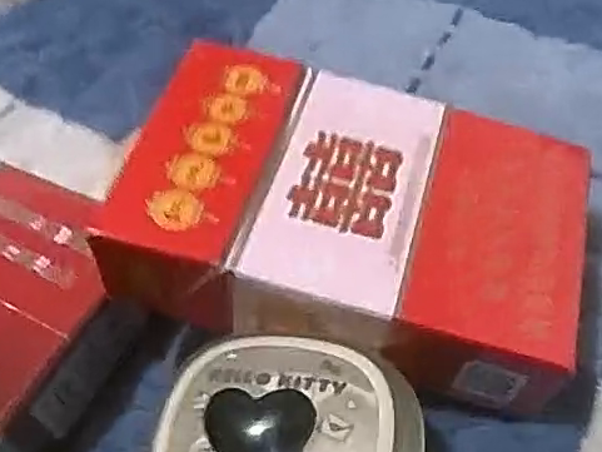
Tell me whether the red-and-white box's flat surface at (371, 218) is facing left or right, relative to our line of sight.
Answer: Right
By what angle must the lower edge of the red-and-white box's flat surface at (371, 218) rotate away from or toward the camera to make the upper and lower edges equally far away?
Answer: Turn it 36° away from the camera
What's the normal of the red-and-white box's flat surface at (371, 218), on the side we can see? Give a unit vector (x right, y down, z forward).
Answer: [0.09, -0.58, -0.81]
